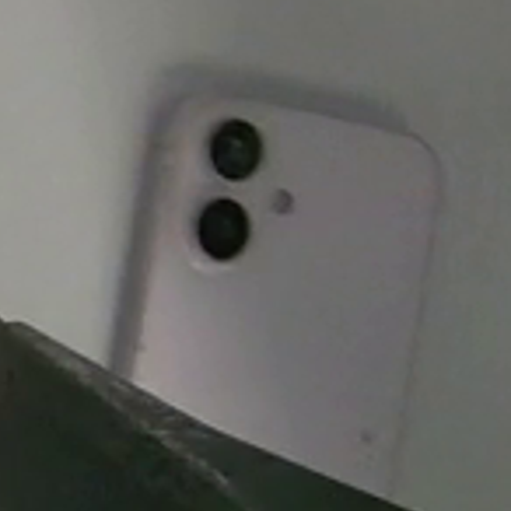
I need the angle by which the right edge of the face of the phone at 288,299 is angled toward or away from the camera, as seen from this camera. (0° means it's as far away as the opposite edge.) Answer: Away from the camera by 39 deg.
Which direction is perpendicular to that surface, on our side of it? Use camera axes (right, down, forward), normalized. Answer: [0.61, 0.05, -0.79]
